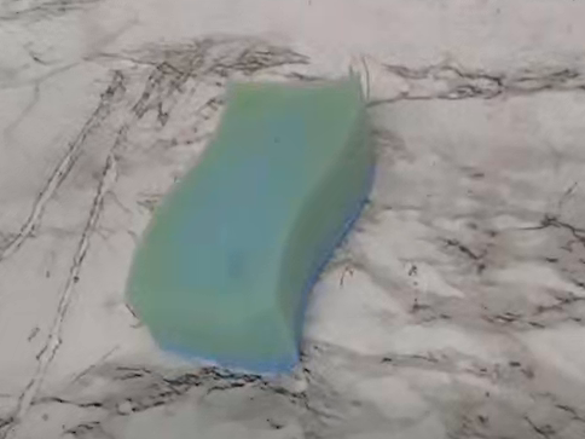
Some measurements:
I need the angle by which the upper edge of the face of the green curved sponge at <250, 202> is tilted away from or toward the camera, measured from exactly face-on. Away from the camera by 48 degrees
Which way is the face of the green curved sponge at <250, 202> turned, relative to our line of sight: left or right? Left
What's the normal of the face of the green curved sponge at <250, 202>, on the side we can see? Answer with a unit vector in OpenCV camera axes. [-0.26, -0.70, -0.67]
